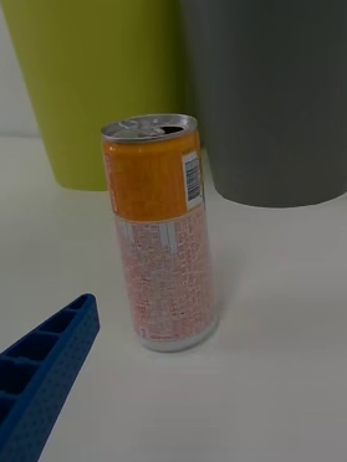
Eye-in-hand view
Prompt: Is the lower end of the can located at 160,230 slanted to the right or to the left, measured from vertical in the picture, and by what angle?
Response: 8 degrees to the right.

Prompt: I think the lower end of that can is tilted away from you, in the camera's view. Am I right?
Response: Yes.

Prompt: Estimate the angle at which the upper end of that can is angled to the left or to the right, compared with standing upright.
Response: 1 degree to the left.

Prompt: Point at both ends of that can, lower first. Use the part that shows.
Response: 177,350 and 144,115

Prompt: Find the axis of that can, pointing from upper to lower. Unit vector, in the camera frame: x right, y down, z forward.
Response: (0.12, 0.88, 0.45)

